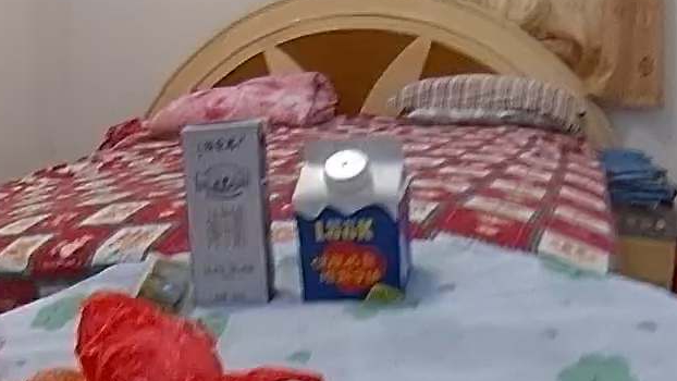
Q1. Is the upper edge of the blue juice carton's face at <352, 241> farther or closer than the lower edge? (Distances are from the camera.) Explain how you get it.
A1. Normal (right, down, forward): (-0.17, 0.24, -0.96)
Result: closer

